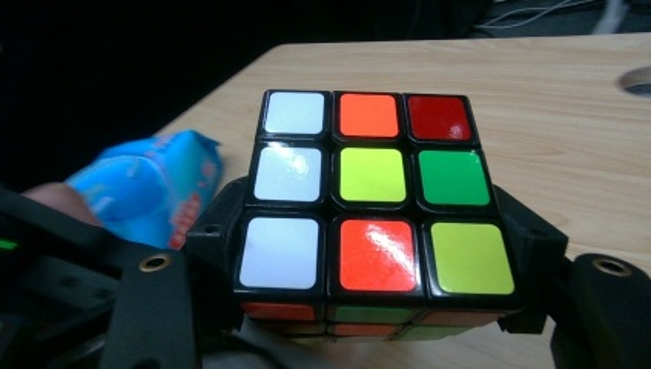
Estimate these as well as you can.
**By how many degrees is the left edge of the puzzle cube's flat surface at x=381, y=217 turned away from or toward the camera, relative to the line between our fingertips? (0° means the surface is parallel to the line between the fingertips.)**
away by 1 degree

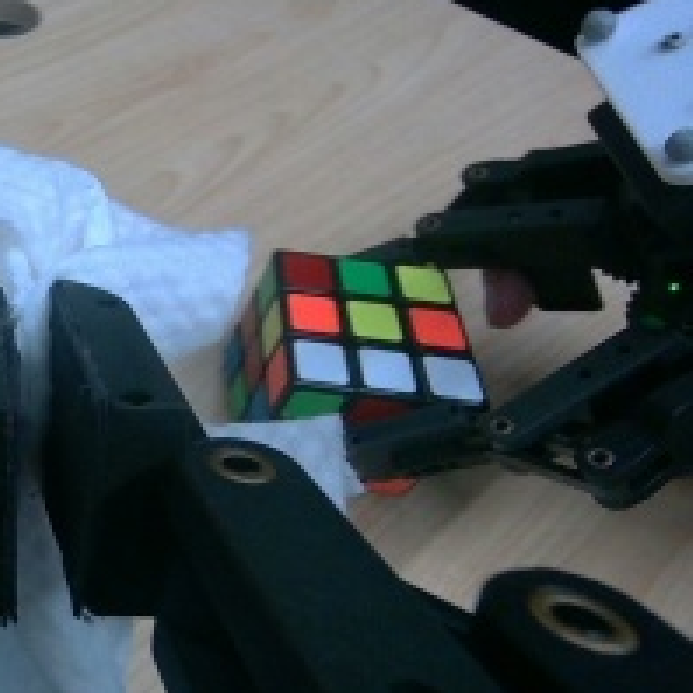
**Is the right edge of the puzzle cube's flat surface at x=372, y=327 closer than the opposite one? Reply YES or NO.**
NO

